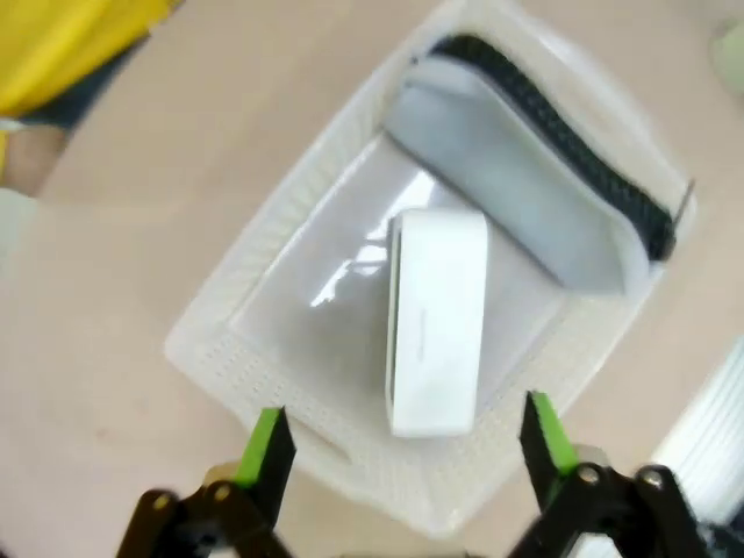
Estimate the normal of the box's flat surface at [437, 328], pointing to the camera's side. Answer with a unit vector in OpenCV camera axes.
[0.03, 0.11, -0.99]
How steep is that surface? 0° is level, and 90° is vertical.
2 degrees
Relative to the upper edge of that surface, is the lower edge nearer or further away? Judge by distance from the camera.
further away
